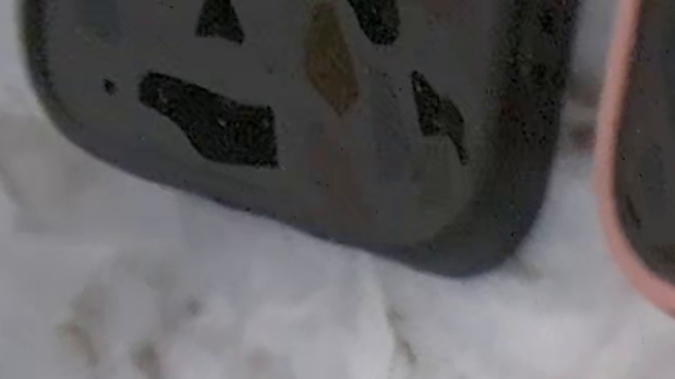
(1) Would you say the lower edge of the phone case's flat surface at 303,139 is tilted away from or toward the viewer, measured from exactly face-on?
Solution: toward
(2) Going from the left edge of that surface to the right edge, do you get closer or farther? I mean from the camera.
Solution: closer
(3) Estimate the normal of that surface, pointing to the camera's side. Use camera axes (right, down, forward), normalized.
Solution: x=-0.73, y=-0.26, z=-0.63
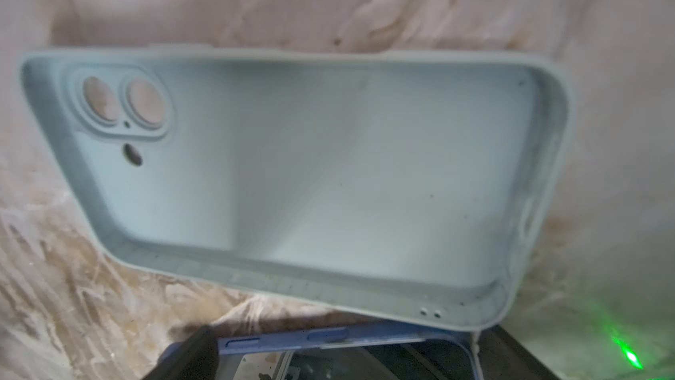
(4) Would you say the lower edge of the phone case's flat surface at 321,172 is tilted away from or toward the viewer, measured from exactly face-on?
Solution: away
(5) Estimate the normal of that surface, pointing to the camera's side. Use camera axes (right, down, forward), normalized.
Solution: x=-0.25, y=0.43, z=-0.87
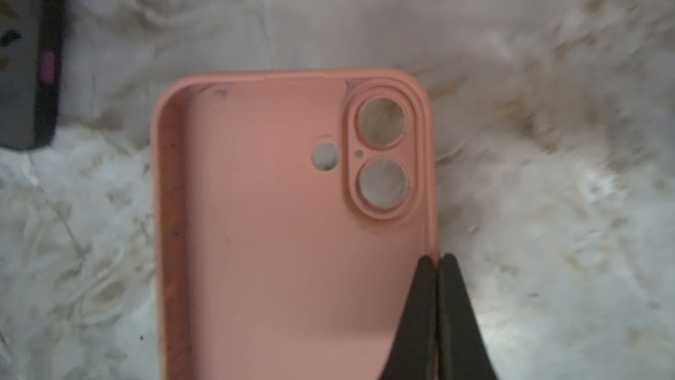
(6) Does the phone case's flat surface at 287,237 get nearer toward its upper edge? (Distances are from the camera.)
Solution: yes
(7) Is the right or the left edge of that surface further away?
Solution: left
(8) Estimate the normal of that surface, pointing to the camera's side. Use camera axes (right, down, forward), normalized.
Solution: x=-0.24, y=0.28, z=-0.93
